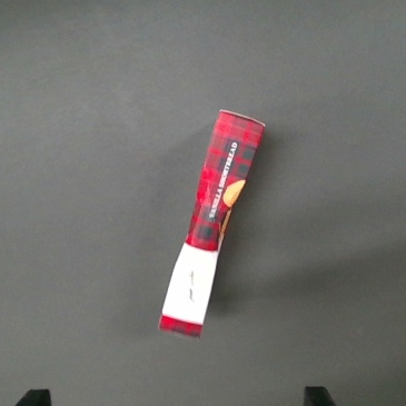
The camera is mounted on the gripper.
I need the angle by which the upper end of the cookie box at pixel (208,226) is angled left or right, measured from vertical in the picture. right by 15 degrees
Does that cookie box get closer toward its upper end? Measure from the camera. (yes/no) yes
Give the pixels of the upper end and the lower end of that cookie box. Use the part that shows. (239,114) and (178,334)
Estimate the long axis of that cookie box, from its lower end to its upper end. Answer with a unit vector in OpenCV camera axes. [0.26, -0.95, -0.15]
